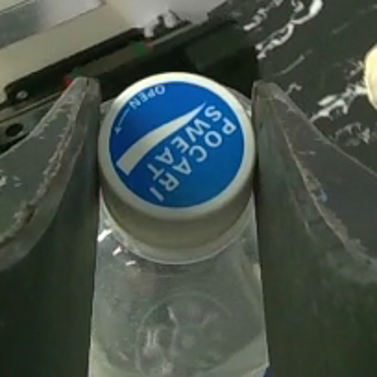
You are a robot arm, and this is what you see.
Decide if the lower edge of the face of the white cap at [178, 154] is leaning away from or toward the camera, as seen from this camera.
toward
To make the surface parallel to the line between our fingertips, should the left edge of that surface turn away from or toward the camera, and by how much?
turn it 3° away from the camera
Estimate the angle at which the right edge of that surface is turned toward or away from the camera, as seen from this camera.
1° away
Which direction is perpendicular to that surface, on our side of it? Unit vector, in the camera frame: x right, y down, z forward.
[0.04, -0.25, -0.97]
